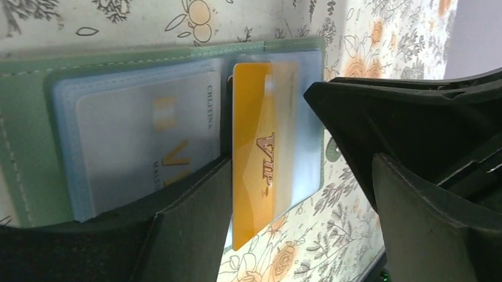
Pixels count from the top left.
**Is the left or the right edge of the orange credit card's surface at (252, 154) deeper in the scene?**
the right edge

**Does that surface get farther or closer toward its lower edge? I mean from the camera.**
farther

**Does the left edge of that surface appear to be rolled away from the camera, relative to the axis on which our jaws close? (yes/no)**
no

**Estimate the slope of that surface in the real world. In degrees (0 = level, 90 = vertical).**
4 degrees

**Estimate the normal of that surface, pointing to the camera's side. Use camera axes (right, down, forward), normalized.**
x=0.77, y=0.20, z=-0.61

